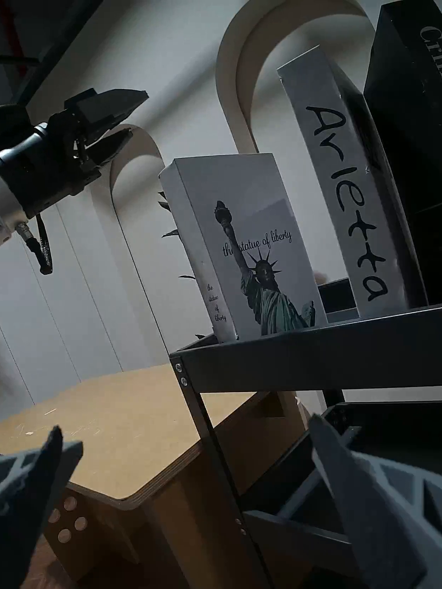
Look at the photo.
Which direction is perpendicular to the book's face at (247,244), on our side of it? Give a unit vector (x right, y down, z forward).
(0.60, -0.18, -0.78)

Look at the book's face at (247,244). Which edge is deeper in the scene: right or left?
Right

